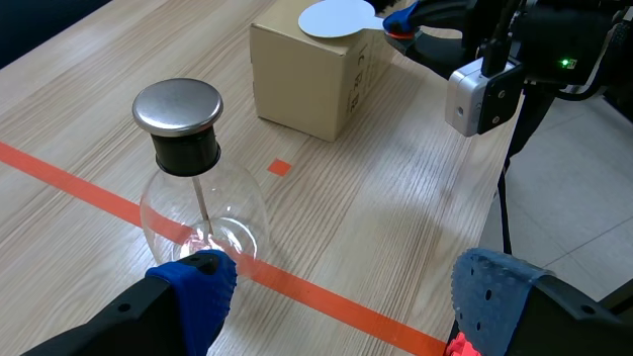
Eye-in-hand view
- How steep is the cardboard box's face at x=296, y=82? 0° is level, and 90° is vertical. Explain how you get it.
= Normal (right, down, forward): x=-0.43, y=0.65, z=-0.62
Up: x=0.04, y=-0.68, z=-0.73
Result: 90 degrees
